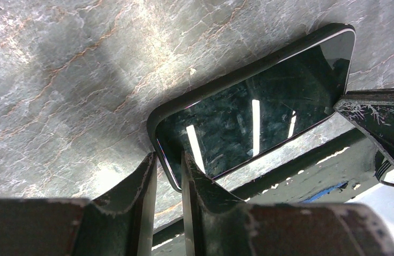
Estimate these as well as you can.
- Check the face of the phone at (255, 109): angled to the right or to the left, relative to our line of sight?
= right
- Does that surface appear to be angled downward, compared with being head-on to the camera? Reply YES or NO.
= YES
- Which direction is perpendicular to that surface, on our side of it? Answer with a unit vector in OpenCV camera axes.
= [0.42, 0.47, -0.78]
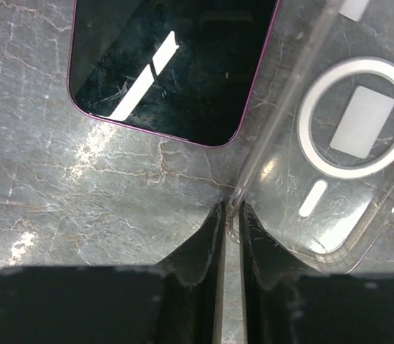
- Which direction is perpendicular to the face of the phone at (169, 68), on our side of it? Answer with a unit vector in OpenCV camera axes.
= [-0.06, 0.33, -0.94]
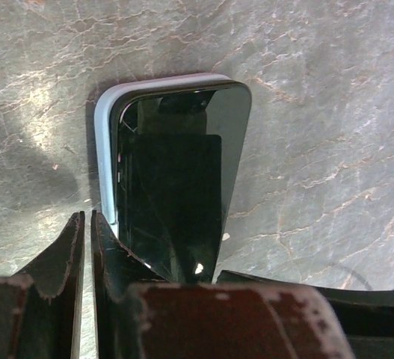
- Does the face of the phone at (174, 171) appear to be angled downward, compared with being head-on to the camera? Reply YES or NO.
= YES
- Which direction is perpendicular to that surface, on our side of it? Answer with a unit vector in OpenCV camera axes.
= [0.67, 0.38, -0.64]
